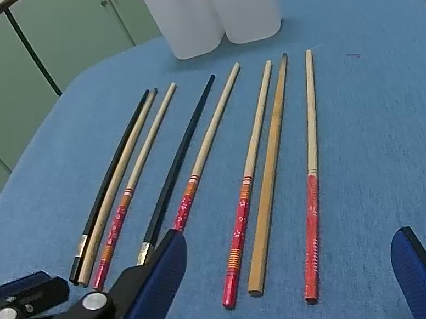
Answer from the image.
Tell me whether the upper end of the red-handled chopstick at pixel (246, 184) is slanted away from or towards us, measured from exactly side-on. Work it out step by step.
Ends: upper (269, 60); lower (227, 308)
Axis, lower to upper (right, down, forward): x=0.21, y=-0.74, z=0.64
Result: away

